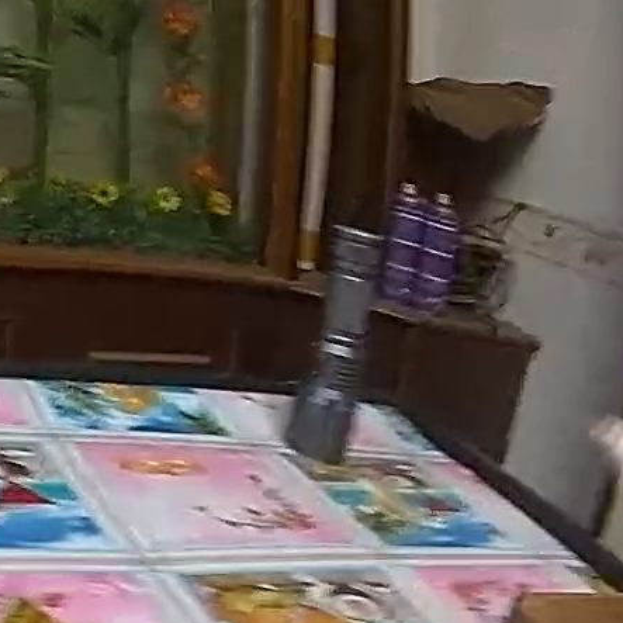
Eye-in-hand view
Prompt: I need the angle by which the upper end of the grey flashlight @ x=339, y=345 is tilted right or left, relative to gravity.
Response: 1° right

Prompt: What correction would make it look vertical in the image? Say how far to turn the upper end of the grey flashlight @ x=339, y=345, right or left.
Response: turn it 13° left

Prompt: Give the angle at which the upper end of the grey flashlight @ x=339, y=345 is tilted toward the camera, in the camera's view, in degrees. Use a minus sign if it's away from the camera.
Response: 5

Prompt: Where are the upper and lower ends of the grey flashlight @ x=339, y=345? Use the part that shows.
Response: x=362, y=228 and x=310, y=461

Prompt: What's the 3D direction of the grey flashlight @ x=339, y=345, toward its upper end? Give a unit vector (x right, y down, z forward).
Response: (0.25, -0.97, -0.06)

